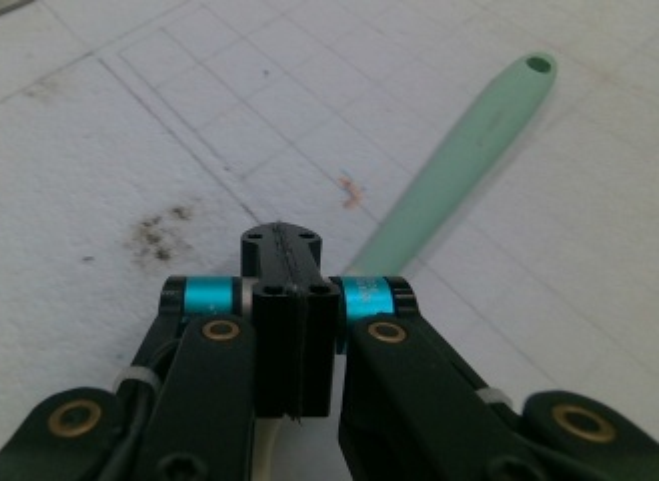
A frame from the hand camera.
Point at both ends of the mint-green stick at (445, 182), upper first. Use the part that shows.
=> (547, 54) and (362, 285)
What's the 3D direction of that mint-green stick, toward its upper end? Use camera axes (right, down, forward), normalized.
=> (0.59, -0.68, 0.44)
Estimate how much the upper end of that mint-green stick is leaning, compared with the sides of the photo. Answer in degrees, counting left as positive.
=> -39
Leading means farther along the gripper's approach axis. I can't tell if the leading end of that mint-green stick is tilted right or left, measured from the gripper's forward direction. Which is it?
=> right
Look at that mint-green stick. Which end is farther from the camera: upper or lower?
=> upper
